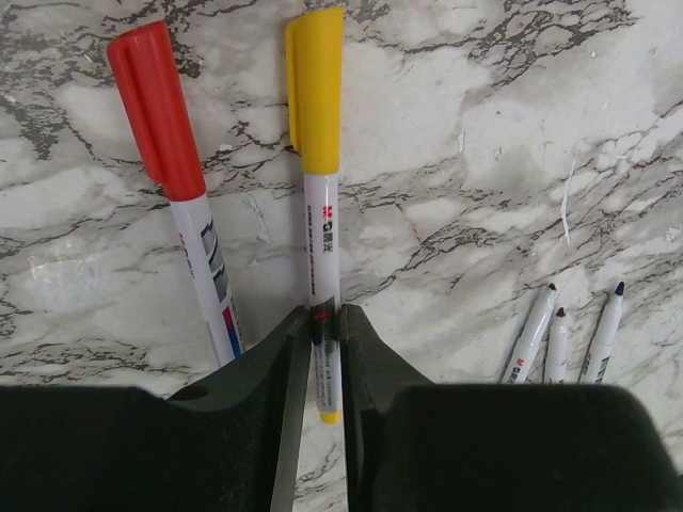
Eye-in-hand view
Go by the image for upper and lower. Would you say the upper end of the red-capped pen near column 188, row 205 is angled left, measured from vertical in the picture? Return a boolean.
True
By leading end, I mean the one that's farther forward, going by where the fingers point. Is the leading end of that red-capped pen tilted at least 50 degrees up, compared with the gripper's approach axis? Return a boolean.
True
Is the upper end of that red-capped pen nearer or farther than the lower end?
Nearer.
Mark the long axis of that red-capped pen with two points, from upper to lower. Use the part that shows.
column 132, row 23 and column 236, row 360
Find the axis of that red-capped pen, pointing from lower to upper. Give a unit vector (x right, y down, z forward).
(-0.11, -0.87, -0.49)
